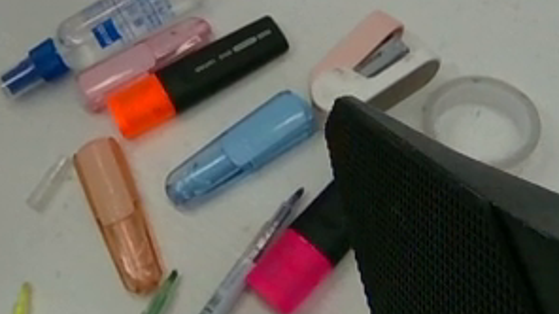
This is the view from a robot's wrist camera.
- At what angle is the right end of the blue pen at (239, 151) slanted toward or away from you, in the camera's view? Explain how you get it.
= Ends: right (310, 104); left (170, 199)
Axis, left to right (right, down, forward): (0.82, -0.57, 0.06)
Result: Away by 1 degree
